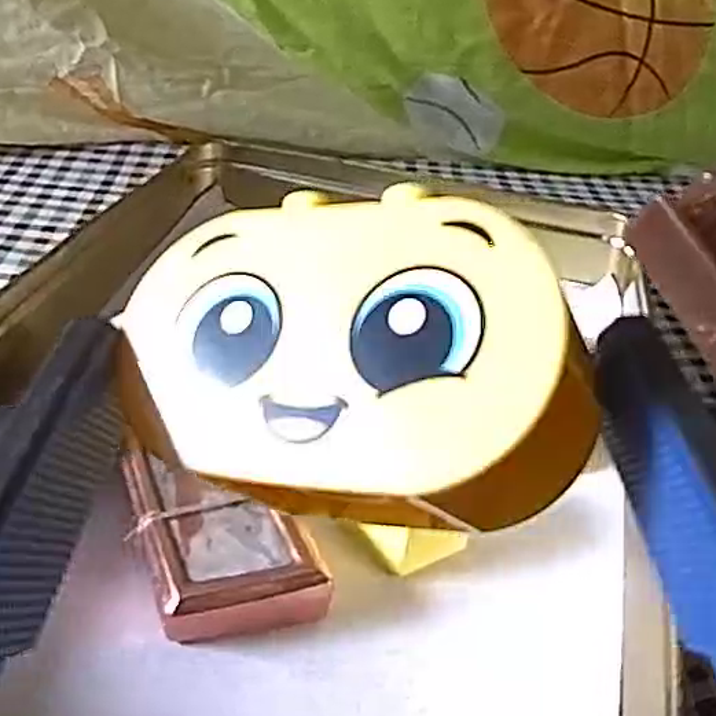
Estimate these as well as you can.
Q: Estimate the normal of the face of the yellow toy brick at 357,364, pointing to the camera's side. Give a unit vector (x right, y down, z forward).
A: x=-0.31, y=-0.38, z=-0.87
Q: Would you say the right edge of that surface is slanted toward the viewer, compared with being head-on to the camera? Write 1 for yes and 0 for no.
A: 1
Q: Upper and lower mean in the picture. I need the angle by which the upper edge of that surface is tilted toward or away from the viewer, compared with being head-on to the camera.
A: 23° away
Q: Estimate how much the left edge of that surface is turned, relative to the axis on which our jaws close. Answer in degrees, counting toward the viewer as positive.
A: -19
